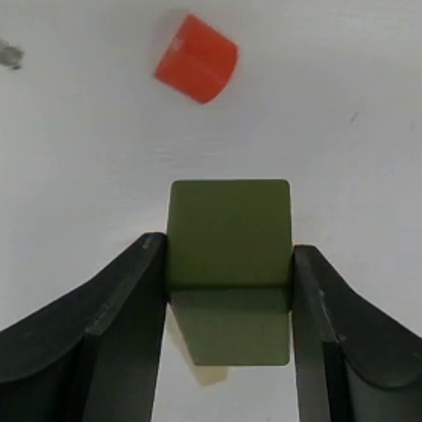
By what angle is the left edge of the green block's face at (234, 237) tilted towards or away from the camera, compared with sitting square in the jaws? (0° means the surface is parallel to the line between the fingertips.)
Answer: away by 2 degrees
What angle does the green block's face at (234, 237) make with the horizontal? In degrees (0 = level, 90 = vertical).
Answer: 57 degrees
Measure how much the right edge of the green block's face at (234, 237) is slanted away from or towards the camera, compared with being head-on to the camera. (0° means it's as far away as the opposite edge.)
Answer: towards by 4 degrees
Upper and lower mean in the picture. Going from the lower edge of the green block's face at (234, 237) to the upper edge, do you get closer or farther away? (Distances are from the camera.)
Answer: farther away
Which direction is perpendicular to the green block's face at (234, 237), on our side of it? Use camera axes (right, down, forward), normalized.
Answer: (-0.10, -0.49, -0.86)
